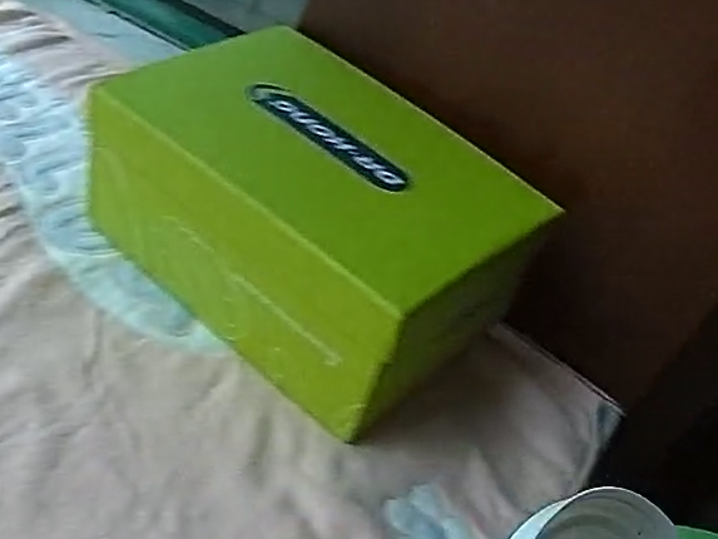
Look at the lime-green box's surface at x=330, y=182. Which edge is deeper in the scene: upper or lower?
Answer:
the upper edge
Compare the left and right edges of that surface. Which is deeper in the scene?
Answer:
the right edge
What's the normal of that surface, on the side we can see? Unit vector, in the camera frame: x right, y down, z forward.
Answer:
(0.25, -0.72, -0.64)
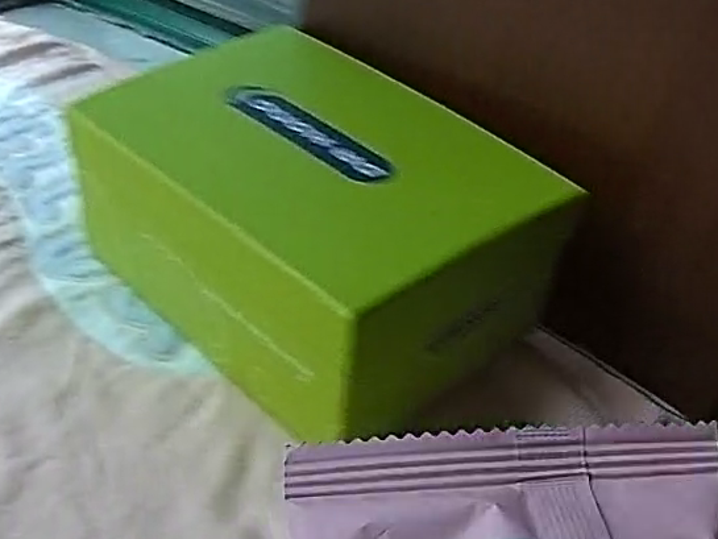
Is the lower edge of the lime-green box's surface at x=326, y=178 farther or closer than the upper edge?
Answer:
closer
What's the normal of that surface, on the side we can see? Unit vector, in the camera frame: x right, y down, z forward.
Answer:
(0.08, -0.77, -0.64)
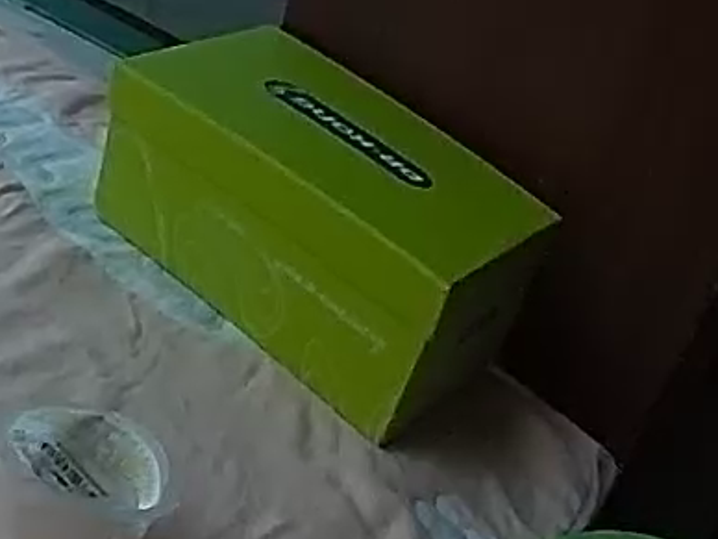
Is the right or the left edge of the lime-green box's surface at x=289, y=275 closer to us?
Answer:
the right edge
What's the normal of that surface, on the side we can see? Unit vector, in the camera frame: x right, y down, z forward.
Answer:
(-0.53, 0.24, -0.81)
